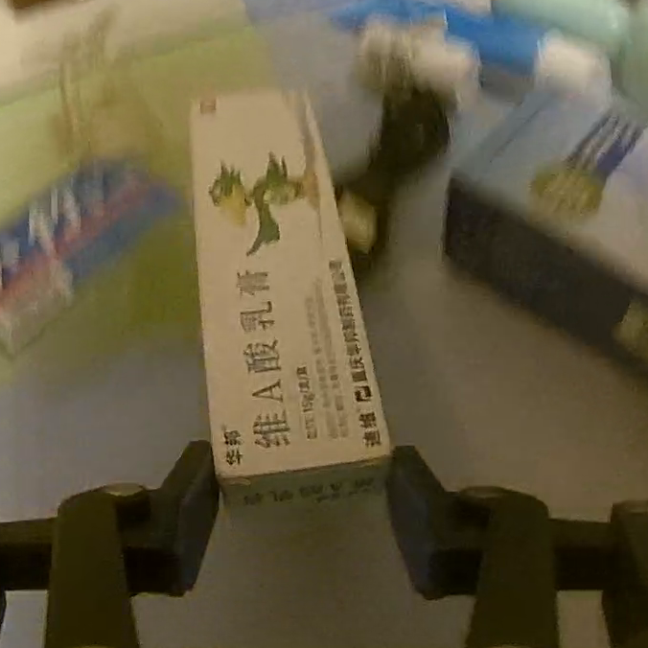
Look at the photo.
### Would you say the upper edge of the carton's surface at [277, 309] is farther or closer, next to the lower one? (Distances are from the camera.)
Farther.

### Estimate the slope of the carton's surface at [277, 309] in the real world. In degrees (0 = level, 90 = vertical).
3 degrees.

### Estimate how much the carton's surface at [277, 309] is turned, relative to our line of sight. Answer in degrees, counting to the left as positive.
5

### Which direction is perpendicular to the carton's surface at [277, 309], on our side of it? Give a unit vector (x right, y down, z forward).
x=-0.02, y=-0.55, z=-0.84

